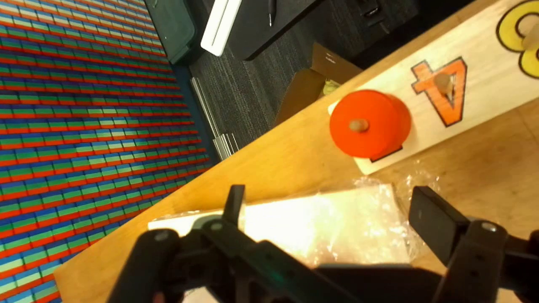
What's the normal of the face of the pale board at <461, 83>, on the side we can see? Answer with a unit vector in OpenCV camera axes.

[-0.50, 0.09, -0.86]

